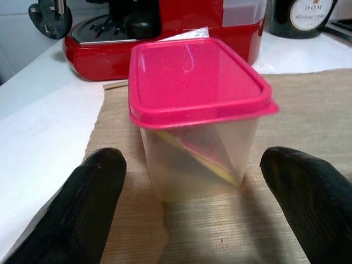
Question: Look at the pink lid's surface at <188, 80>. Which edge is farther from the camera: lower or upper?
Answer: upper

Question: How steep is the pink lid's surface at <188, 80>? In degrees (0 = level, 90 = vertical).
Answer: 1 degree

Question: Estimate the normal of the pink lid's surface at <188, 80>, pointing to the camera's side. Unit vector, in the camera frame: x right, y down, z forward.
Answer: [-0.06, -0.79, -0.61]

